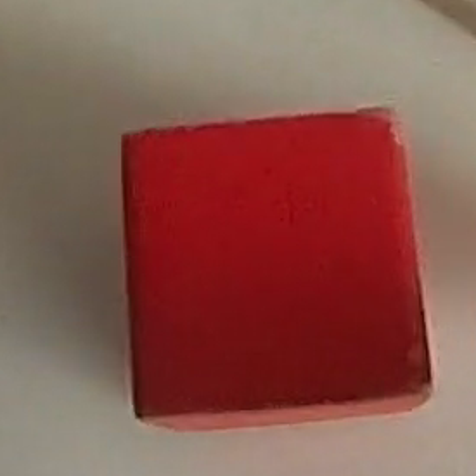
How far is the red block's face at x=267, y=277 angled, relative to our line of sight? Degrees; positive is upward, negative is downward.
9
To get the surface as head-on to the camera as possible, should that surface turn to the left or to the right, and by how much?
Turn it to the right by 3°
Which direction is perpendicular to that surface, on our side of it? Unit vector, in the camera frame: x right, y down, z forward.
[-0.08, -0.19, -0.98]
